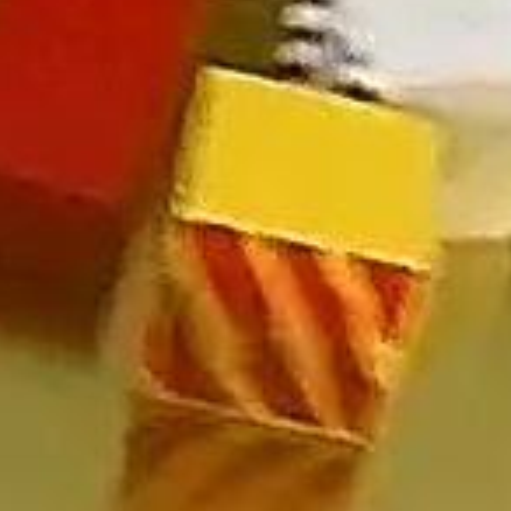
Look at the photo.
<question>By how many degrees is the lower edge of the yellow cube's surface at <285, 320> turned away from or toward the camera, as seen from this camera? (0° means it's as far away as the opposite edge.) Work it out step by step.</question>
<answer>Normal (right, down, forward): [-0.14, 0.63, -0.77]
Result: away from the camera by 41 degrees</answer>
